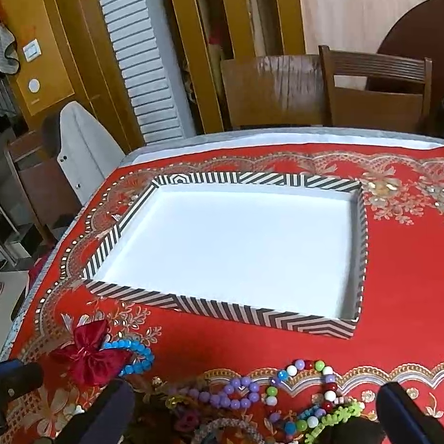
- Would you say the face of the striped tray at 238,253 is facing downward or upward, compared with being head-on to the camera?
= Up
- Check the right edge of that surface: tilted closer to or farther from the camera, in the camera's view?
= Closer
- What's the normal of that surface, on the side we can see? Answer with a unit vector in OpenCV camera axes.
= x=-0.21, y=-0.76, z=-0.62
